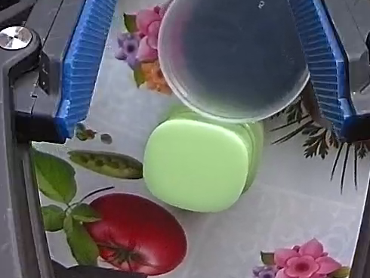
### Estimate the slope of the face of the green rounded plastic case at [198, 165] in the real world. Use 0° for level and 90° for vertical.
0°.

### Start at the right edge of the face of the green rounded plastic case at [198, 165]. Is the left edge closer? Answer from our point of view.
No.

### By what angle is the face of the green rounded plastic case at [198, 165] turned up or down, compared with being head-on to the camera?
Down by 21°.

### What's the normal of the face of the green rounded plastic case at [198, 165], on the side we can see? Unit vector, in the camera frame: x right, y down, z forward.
x=-0.25, y=0.29, z=-0.93

